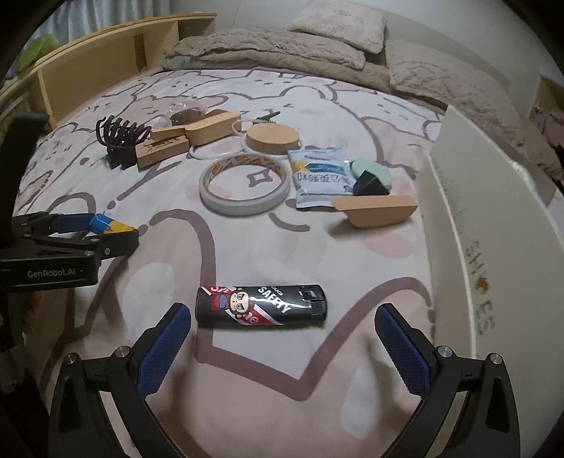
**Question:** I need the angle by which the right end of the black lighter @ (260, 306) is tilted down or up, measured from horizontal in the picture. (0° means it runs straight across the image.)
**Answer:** 0°

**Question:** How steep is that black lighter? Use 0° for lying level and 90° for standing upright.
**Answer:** 1°

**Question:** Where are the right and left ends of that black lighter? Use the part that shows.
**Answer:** (326, 304) and (195, 305)

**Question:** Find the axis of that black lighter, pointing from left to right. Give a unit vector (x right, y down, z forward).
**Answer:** [1.00, -0.01, 0.04]

